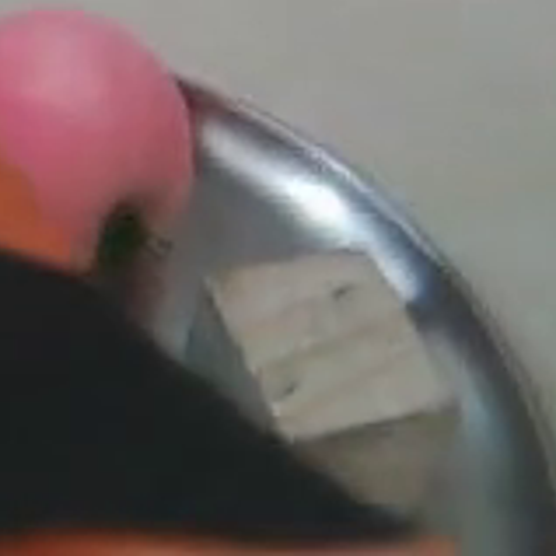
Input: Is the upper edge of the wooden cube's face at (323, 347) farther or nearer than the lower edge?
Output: farther
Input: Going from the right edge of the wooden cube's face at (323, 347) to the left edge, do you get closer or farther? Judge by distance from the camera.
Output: closer
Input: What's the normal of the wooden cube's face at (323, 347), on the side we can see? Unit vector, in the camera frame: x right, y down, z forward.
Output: (0.20, -0.63, -0.75)
